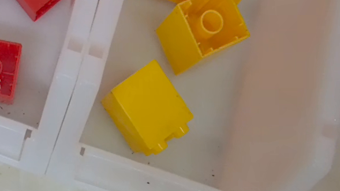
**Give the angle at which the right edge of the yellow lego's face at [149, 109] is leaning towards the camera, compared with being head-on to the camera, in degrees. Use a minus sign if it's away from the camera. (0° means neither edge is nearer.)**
-18

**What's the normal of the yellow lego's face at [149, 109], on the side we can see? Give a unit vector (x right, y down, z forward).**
[0.35, -0.19, -0.92]

